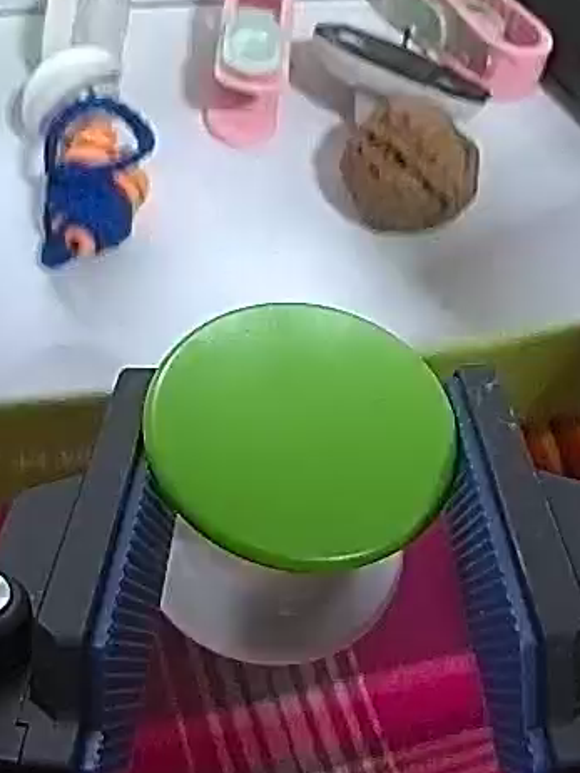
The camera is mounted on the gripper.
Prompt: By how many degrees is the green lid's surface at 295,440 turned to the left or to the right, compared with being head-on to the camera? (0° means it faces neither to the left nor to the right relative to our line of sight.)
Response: 7 deg right

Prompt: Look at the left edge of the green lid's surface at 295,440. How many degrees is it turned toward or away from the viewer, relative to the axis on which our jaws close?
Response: 6 deg toward

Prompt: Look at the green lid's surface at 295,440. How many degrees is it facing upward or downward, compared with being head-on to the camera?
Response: 30 deg up

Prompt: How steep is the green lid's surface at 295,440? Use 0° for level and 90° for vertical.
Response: 2 deg

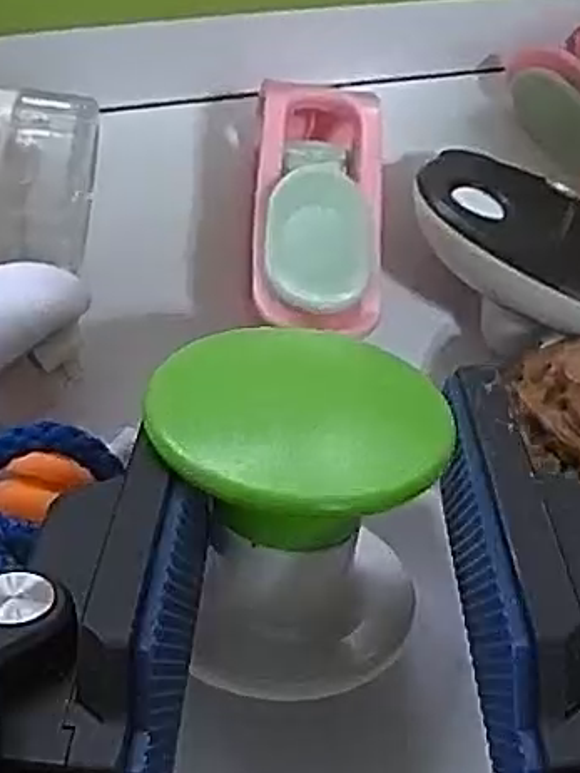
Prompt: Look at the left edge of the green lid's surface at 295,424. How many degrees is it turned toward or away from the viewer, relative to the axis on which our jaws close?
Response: 9 deg toward

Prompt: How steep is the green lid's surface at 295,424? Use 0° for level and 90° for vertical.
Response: 15 deg

